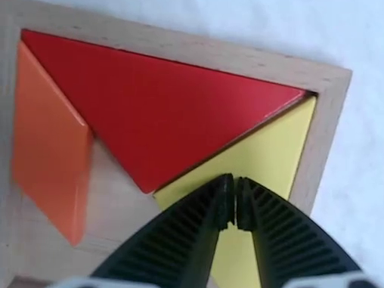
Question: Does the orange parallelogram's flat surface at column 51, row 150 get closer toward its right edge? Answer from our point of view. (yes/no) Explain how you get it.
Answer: Normal (right, down, forward): x=-0.18, y=0.30, z=-0.94
Result: Yes

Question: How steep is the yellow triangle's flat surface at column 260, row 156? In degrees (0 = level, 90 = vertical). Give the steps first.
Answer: Normal (right, down, forward): x=-0.15, y=0.31, z=-0.94
Up: x=-0.14, y=0.29, z=-0.95
Result: 1 degree

